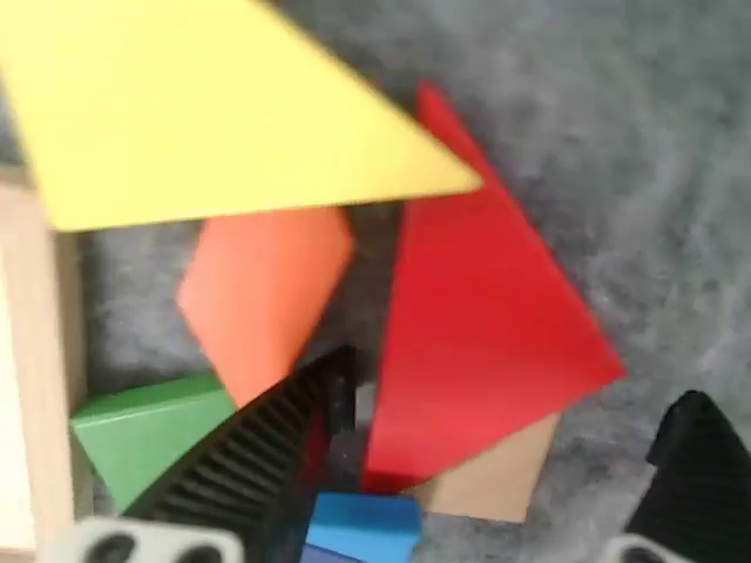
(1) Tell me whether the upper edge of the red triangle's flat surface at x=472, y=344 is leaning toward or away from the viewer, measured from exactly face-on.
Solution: Toward
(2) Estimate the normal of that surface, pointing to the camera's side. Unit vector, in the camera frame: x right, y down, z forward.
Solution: (-0.08, 0.43, -0.90)
